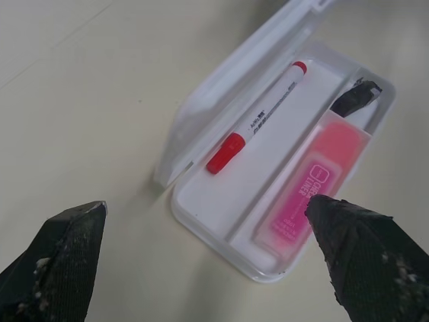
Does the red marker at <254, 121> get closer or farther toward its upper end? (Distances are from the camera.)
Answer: farther
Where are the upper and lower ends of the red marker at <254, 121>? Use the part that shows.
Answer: <303, 63> and <209, 172>
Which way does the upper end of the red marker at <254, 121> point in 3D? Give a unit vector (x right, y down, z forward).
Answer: (0.56, -0.64, 0.53)
